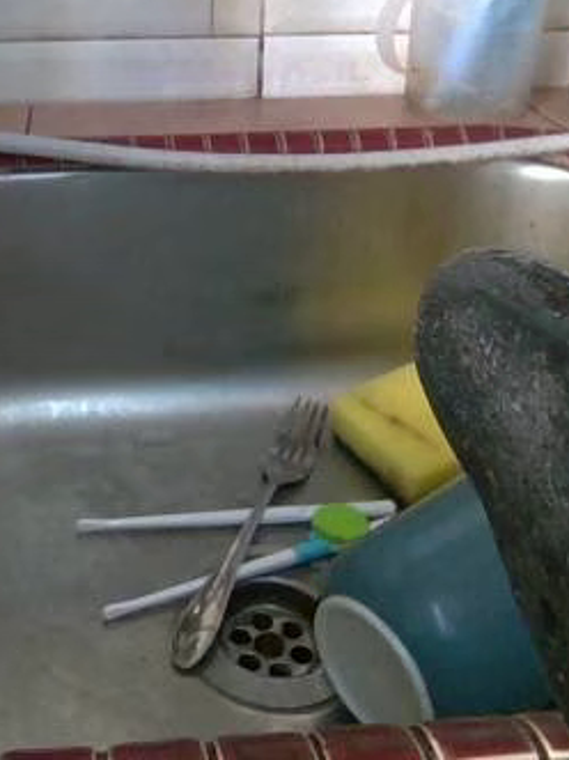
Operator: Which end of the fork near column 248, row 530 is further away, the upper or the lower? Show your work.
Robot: Ends: lower column 175, row 667; upper column 317, row 401
Axis, upper to lower (right, down, forward): [-0.32, 0.53, -0.78]
Result: upper
